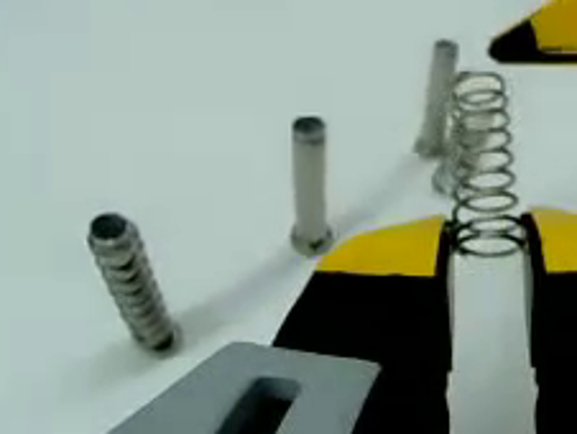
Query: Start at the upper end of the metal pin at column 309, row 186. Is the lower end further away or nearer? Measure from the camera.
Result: further away
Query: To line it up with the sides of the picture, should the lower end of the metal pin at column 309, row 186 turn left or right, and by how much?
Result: turn it 2° left
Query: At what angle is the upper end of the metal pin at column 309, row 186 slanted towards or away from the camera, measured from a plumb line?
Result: 0°
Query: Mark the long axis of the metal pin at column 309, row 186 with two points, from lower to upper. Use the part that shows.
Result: column 312, row 254 and column 308, row 118
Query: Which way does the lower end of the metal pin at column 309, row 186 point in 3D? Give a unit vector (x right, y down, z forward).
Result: x=0.03, y=0.68, z=0.73
